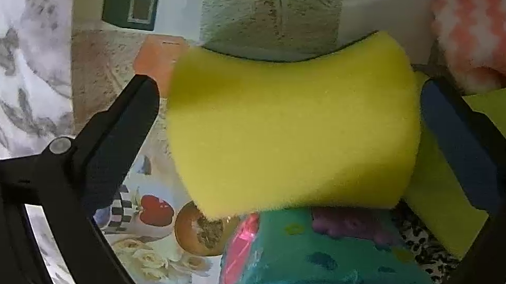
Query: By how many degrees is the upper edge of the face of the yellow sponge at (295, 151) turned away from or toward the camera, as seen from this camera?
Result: 36 deg toward
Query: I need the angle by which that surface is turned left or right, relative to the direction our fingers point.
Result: 7 deg right
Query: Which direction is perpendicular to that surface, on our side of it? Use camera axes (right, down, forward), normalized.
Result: [0.04, 0.56, -0.83]
